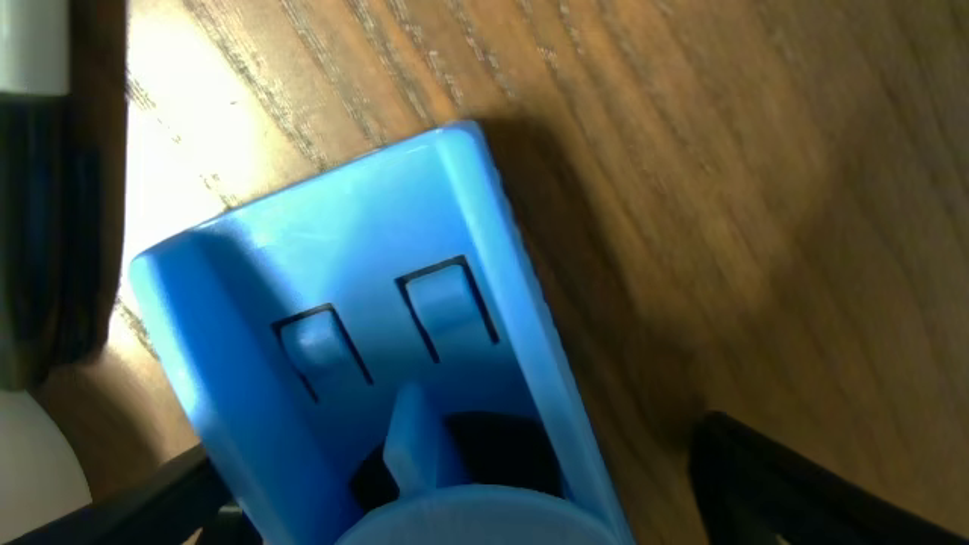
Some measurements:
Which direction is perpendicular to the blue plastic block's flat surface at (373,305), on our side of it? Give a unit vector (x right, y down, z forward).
(0.00, 0.36, -0.93)

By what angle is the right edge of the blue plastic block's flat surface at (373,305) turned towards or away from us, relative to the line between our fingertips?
0 degrees

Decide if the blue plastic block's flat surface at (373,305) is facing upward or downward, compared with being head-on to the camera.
downward

